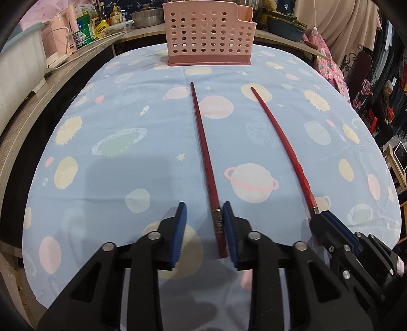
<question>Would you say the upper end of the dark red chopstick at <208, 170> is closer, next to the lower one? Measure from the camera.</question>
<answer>no</answer>
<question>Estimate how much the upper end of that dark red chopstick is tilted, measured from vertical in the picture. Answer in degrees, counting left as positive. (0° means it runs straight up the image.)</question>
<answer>11</answer>
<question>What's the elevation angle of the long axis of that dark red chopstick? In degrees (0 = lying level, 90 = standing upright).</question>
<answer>0°</answer>
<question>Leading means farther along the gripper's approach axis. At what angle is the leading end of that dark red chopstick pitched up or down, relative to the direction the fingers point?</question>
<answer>44° up</answer>
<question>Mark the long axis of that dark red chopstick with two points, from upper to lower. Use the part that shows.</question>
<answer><191, 82> and <224, 257></answer>
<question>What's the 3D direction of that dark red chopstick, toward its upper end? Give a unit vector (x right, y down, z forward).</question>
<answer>[-0.14, -0.85, 0.51]</answer>
